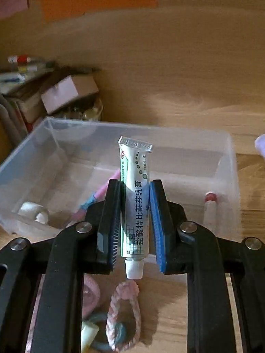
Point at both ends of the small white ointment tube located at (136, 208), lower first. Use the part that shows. (136, 279) and (135, 136)
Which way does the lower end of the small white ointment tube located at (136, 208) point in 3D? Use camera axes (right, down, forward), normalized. (0.00, 0.96, -0.27)
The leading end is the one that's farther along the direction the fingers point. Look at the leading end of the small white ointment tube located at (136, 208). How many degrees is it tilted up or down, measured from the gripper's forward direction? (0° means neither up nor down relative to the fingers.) 48 degrees up
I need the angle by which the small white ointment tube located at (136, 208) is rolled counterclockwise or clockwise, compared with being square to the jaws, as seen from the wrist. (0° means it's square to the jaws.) 0 degrees
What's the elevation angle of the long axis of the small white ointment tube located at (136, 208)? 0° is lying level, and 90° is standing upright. 27 degrees
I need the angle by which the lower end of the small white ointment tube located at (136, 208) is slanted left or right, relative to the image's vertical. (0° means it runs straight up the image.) 0 degrees
